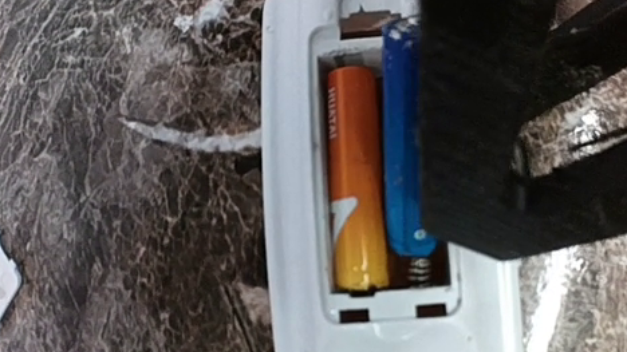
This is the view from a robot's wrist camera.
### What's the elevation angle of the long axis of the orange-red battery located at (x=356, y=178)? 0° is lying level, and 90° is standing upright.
1°

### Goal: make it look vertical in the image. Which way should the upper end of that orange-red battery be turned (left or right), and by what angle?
turn it 2° right

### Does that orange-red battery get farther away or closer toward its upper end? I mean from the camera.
farther away

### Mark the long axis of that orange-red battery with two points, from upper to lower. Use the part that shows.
(x=353, y=67) and (x=362, y=290)

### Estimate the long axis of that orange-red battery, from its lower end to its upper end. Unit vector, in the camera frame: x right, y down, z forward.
(-0.03, -0.98, 0.19)

